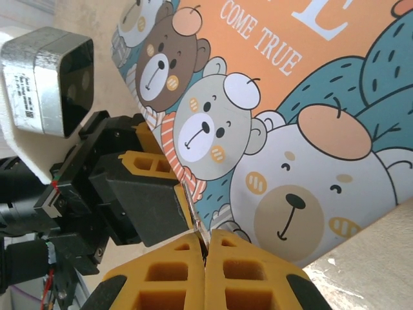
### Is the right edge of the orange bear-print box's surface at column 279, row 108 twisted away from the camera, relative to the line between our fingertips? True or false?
False.

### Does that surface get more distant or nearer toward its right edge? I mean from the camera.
Nearer.

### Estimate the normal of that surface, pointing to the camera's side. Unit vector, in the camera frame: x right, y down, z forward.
x=-0.68, y=-0.02, z=-0.73

